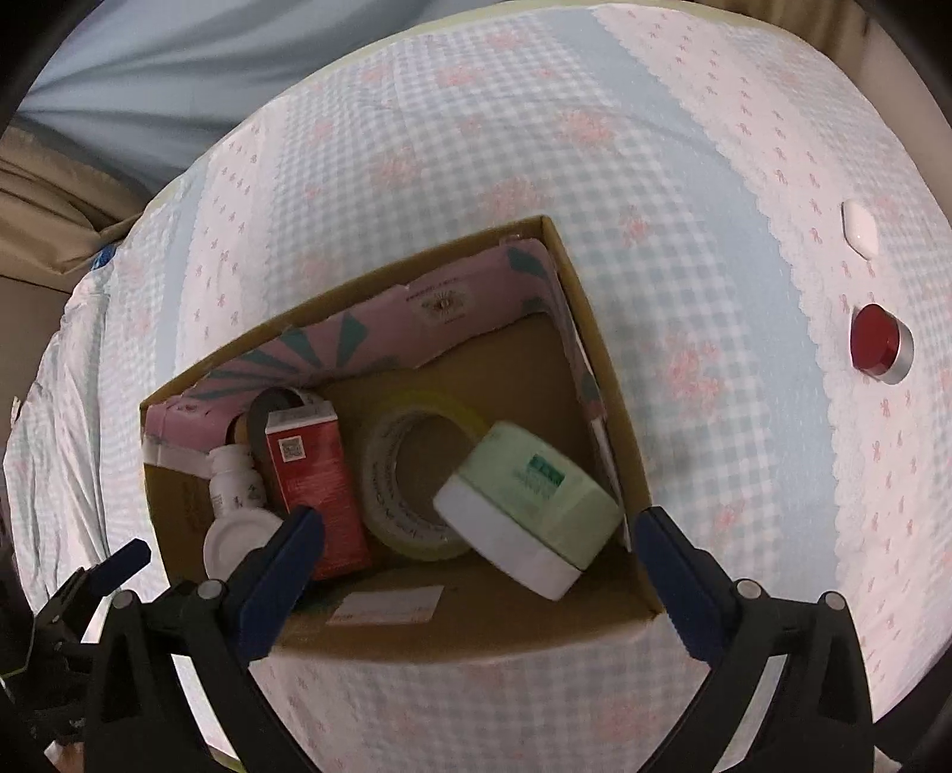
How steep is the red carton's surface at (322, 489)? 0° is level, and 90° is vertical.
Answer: 35°
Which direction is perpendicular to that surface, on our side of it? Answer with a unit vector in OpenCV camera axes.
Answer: x=0.35, y=-0.02, z=-0.94
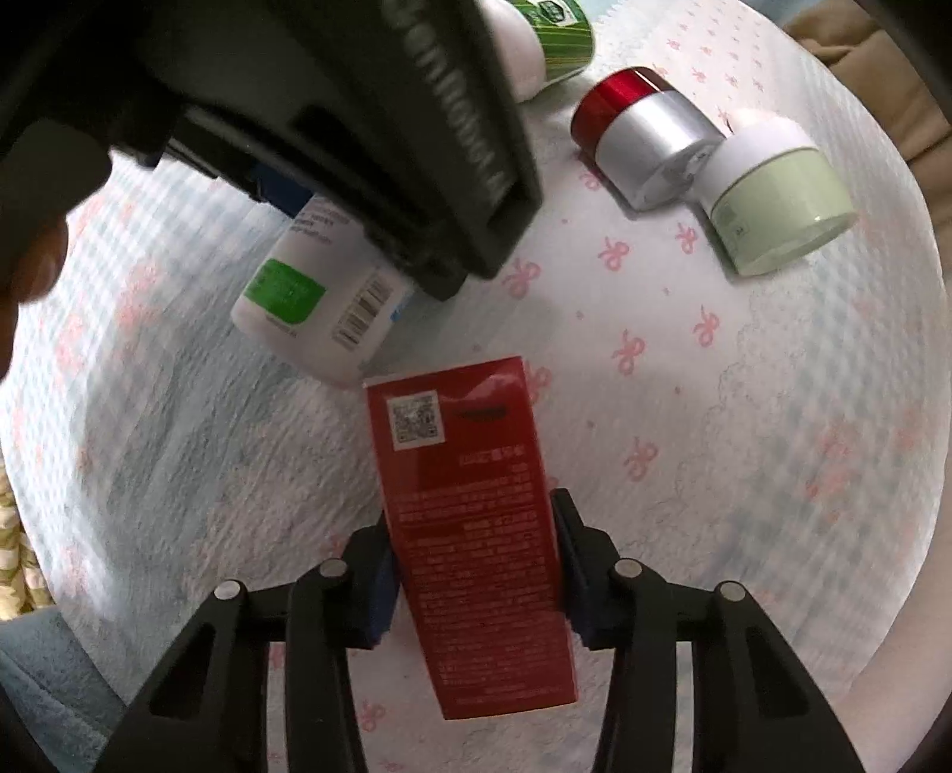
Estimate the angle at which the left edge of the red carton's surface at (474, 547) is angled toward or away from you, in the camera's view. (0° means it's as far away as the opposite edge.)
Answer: away by 2°
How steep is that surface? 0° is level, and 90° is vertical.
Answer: 2°
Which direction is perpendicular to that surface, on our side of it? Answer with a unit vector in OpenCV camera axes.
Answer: x=-0.03, y=-0.11, z=-0.99
